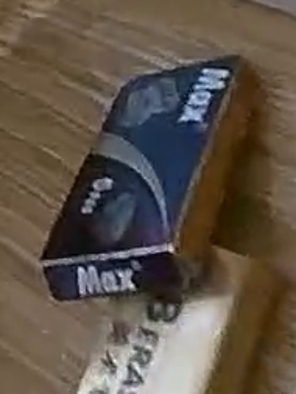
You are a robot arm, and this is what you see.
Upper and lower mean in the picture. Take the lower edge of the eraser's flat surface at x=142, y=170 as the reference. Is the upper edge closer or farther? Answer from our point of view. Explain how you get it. Normal (right, down, forward): (-0.44, -0.71, -0.55)
Result: farther
